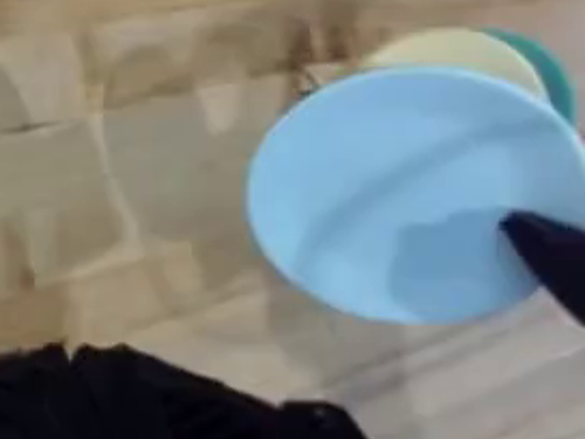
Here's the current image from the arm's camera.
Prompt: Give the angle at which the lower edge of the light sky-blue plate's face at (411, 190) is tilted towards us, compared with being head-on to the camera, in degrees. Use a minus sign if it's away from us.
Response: -28

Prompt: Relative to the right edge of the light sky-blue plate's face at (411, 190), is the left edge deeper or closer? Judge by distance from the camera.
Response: Deeper.

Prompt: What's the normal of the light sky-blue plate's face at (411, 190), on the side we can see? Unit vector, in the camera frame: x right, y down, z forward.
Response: x=-0.22, y=0.49, z=-0.84

